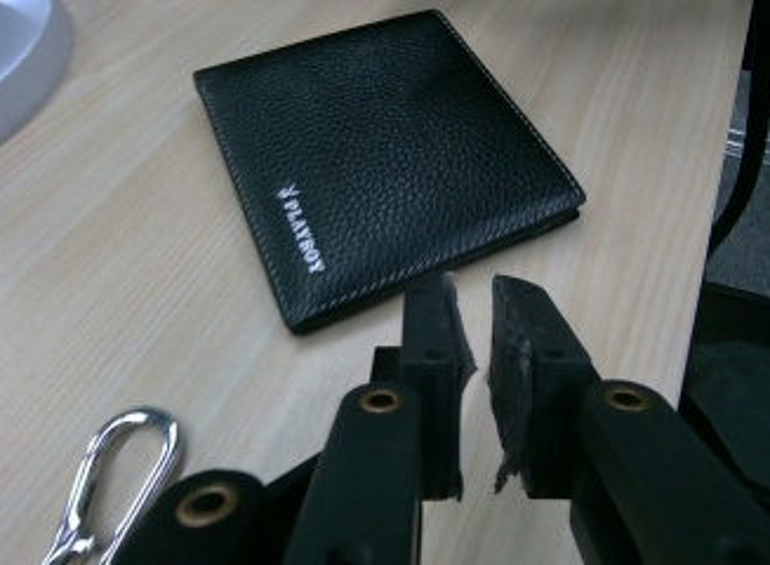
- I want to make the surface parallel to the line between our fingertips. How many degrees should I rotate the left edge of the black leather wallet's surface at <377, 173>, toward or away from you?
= turn it away from me by 1 degree
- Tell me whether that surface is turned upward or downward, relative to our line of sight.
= upward
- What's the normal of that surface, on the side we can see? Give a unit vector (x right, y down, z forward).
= (-0.06, -0.51, -0.86)
